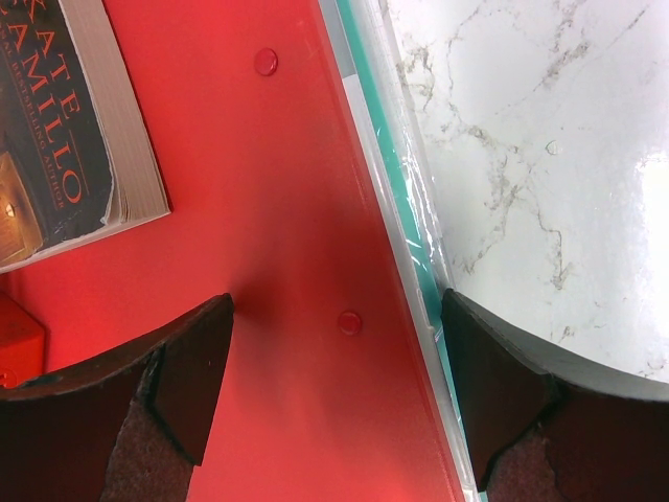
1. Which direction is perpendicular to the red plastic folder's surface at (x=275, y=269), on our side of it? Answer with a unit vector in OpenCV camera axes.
(-0.32, 0.19, -0.93)
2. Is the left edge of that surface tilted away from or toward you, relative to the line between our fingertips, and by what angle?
17° away
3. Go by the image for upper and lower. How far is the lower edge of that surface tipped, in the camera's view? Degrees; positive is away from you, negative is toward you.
15
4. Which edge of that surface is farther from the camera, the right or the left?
left
